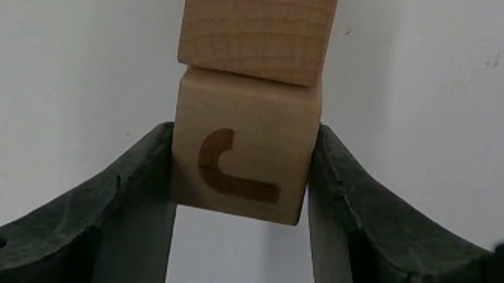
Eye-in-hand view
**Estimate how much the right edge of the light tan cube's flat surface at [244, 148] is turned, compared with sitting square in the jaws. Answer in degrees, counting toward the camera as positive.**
2

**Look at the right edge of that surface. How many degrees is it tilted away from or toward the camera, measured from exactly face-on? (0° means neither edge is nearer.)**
4 deg toward

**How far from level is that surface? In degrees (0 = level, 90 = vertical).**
3 deg

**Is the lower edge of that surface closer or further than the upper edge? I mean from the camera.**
Further

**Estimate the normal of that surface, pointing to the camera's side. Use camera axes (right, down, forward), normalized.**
[-0.06, 0.35, -0.93]

